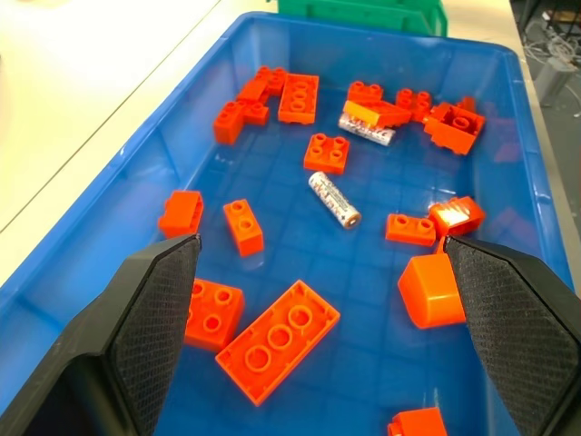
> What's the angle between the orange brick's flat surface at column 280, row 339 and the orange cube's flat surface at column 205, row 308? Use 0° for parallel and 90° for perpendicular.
8 degrees
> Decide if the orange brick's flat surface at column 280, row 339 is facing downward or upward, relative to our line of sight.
upward
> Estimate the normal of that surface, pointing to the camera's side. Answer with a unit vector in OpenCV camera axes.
x=0.06, y=-0.60, z=-0.80
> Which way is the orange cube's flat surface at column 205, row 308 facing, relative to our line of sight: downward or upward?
upward
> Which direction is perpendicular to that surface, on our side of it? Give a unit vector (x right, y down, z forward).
x=-0.04, y=-0.51, z=-0.86
